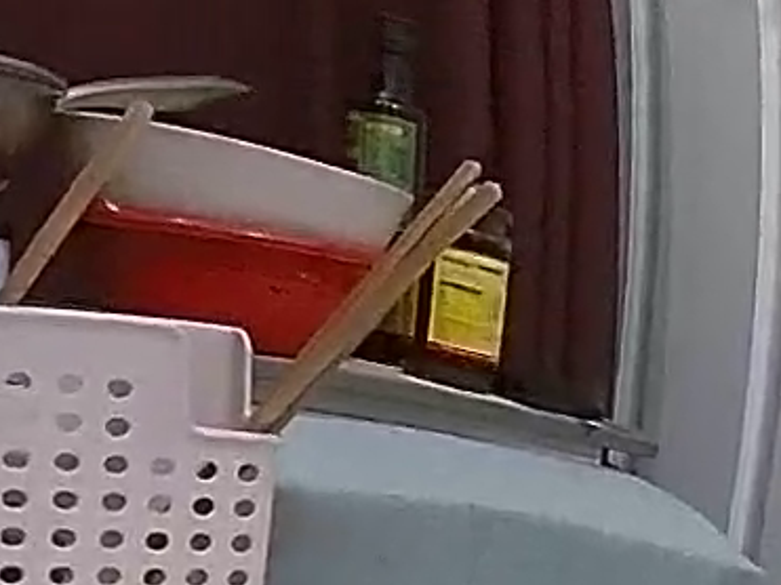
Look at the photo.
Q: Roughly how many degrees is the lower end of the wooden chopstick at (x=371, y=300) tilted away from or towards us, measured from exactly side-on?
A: Away by 5°
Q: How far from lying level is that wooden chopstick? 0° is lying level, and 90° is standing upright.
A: 56°
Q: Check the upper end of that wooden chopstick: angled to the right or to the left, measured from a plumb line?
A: Right
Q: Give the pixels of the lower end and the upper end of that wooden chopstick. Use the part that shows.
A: (x=255, y=432) and (x=485, y=173)
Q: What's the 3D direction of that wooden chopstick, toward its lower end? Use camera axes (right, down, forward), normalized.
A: (-0.66, 0.75, 0.06)
